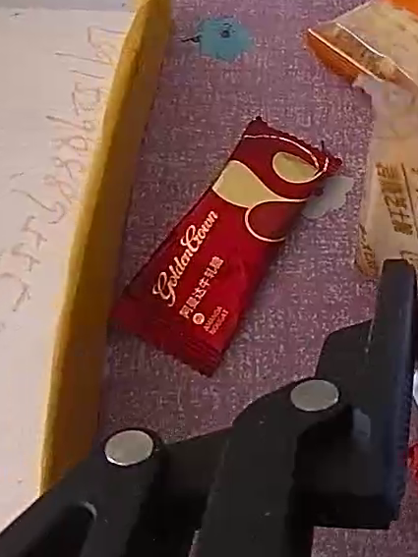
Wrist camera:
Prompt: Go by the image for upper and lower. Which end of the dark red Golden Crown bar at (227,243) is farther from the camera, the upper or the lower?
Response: The upper end.

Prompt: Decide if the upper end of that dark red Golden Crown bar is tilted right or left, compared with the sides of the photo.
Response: Right.

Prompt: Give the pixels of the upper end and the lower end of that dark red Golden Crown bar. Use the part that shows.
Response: (299,130) and (159,357)

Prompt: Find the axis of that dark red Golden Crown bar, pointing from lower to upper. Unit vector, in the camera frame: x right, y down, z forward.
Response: [0.52, -0.83, 0.21]

